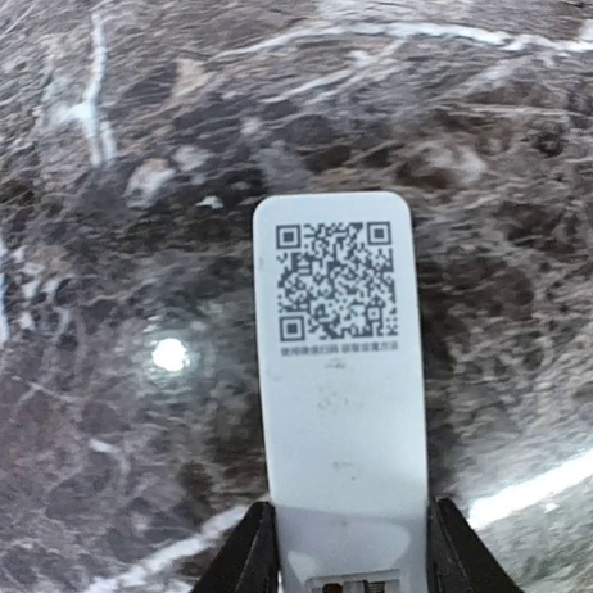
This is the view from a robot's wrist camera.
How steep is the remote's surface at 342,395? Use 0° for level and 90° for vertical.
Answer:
5 degrees
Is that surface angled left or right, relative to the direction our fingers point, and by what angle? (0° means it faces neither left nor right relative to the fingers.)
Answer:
3 degrees right
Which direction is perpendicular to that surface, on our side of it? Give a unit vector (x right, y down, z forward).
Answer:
(-0.08, -0.09, -0.99)
